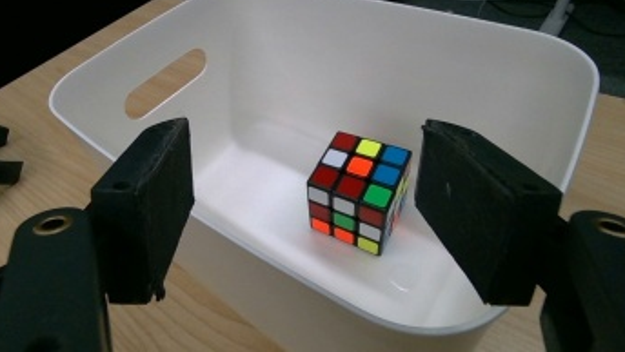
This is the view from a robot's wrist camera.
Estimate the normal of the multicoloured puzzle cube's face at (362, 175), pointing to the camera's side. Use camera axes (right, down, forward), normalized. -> x=-0.07, y=-0.62, z=-0.78
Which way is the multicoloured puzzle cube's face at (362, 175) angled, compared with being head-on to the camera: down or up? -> up
